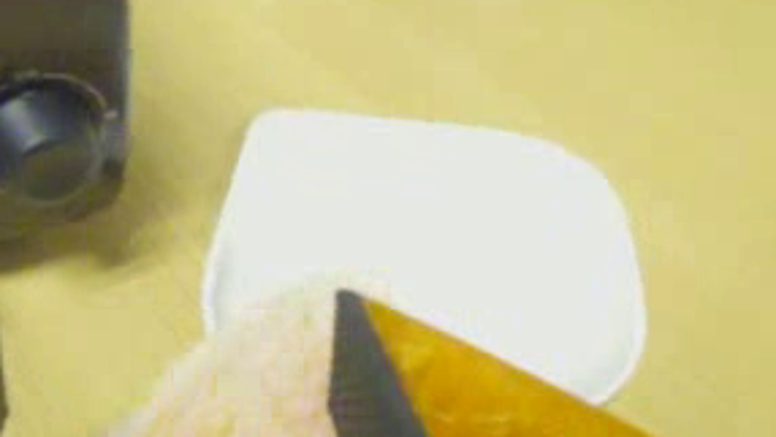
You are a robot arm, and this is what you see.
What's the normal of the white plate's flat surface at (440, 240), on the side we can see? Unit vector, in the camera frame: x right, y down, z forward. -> [0.11, -0.65, -0.75]
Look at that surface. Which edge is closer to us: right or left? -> left
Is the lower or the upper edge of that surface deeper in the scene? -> upper
